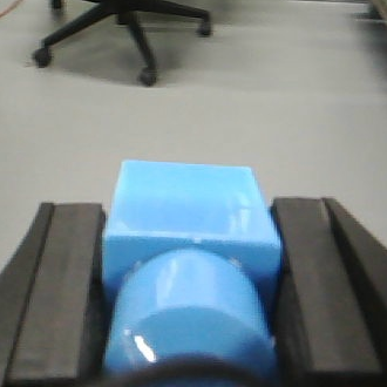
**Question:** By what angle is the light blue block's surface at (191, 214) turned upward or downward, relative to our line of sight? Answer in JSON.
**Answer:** {"direction": "up", "degrees": 54}

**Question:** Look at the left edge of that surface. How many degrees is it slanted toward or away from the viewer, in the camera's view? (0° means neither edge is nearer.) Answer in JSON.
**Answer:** {"direction": "toward", "degrees": 8}

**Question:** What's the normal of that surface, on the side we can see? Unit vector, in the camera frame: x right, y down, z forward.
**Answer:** (0.09, -0.82, -0.56)

